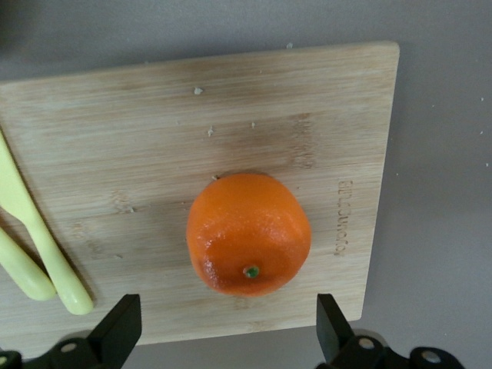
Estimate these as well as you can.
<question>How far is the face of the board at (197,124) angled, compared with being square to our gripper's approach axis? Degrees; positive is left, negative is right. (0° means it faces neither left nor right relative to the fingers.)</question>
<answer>-4</answer>
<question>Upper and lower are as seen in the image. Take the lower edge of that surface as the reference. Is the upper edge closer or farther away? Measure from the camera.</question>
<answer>Closer</answer>
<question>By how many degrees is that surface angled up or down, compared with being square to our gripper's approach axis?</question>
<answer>25 degrees down</answer>
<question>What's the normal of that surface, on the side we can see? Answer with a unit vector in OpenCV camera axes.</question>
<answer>(0.05, 0.48, -0.87)</answer>
